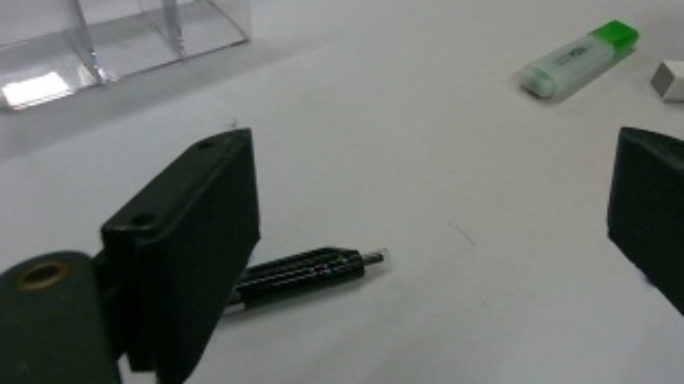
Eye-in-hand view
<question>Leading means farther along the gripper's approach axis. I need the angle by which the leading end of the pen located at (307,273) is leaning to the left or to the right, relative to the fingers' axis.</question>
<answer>68° right</answer>
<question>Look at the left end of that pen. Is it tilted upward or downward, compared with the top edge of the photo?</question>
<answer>down</answer>
